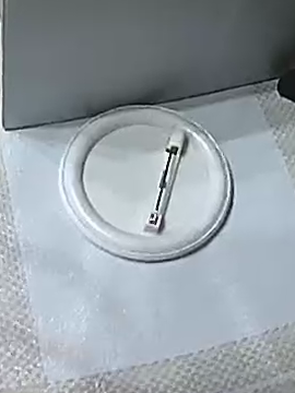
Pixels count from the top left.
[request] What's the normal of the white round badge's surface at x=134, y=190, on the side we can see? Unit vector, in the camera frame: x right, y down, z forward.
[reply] [0.18, -0.41, -0.89]
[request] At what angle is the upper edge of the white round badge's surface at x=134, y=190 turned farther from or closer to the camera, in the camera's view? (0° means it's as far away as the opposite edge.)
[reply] 25 degrees farther from the camera
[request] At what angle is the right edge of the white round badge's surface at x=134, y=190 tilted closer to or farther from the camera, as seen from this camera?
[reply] 11 degrees farther from the camera
